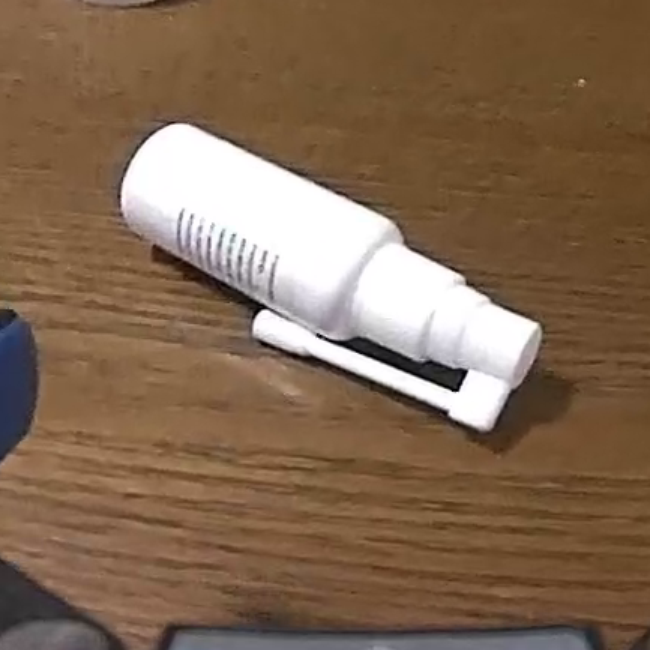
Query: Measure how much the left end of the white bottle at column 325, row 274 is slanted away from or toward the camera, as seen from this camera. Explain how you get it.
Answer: Ends: left column 135, row 154; right column 517, row 389
Axis, right to left (right, down, forward): x=-0.82, y=-0.52, z=0.25
Result: 16 degrees away
